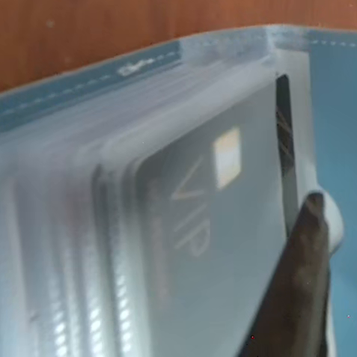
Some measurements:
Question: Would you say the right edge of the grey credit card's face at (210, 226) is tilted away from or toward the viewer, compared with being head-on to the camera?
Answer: away

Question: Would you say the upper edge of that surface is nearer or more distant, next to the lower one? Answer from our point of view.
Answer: nearer

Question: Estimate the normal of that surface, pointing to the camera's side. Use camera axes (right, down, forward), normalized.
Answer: (0.63, 0.23, -0.74)

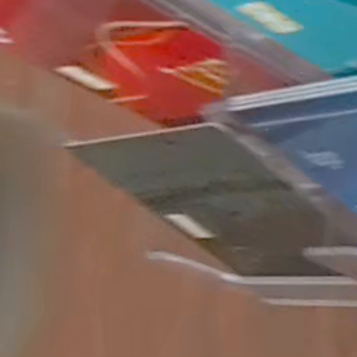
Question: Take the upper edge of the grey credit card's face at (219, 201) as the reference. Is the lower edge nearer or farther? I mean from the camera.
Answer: farther

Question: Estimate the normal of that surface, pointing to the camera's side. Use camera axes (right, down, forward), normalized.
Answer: (-0.64, 0.72, -0.28)

